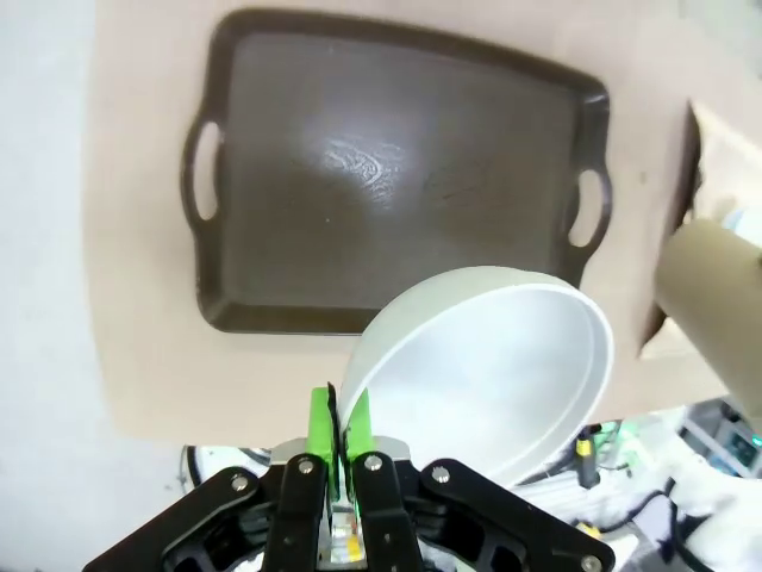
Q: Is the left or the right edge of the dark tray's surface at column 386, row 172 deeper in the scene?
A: right
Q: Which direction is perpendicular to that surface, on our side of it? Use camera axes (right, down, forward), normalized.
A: [0.21, 0.32, -0.92]
